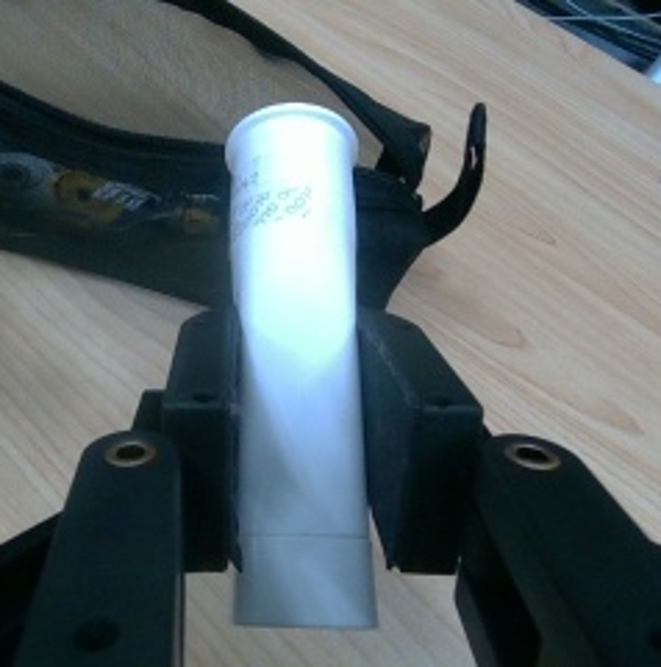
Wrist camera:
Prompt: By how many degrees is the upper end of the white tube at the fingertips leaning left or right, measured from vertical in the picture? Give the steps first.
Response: Ends: upper (296, 105); lower (303, 626)
Result: 1 degree left.

